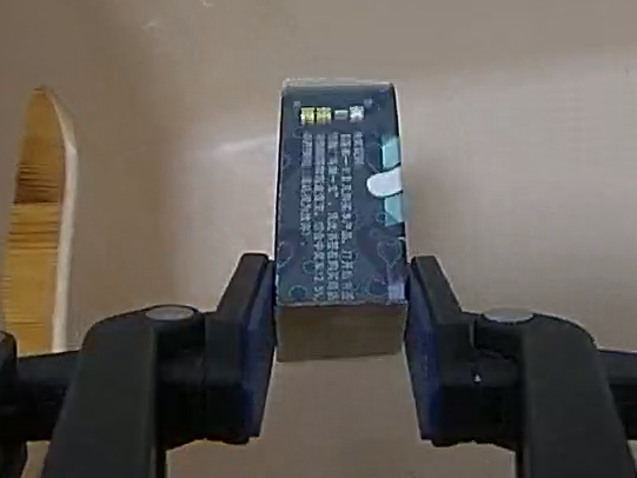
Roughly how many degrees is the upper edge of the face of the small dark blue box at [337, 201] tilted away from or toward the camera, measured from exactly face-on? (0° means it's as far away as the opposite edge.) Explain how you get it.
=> Normal (right, down, forward): x=-0.04, y=-0.50, z=-0.86
Result: 33° away
